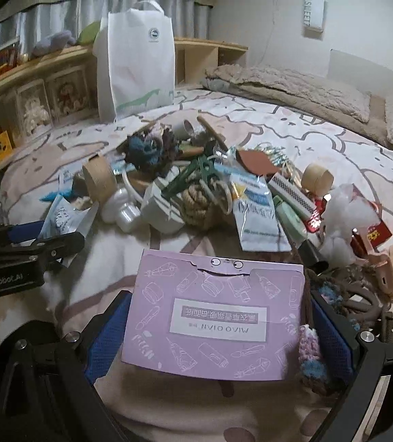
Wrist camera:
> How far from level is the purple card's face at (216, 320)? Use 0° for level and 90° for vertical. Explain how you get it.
Normal (right, down, forward): (-0.05, -0.55, -0.83)
Up: (-0.02, -0.72, -0.70)
Result: 12°
